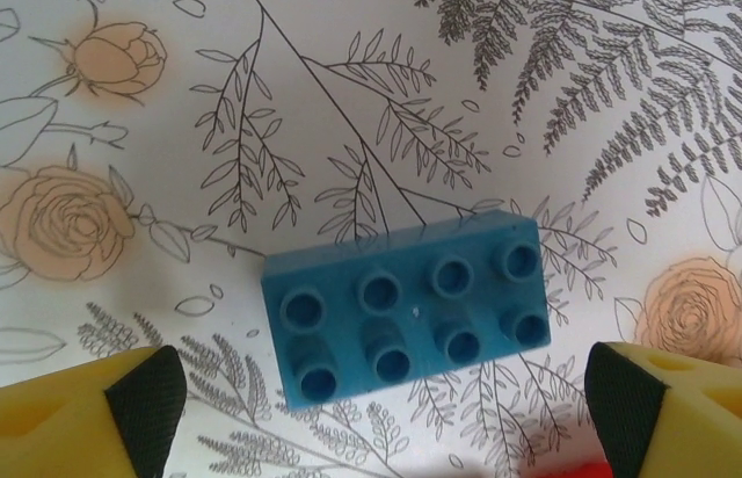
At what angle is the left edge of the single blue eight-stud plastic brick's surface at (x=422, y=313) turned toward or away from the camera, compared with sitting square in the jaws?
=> toward by 11 degrees
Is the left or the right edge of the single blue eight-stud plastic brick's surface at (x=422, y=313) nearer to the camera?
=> left
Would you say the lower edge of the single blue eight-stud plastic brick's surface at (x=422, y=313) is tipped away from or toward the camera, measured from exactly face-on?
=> away
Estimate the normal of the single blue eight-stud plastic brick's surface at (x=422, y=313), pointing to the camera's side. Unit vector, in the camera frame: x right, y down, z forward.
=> (0.18, 0.18, -0.97)
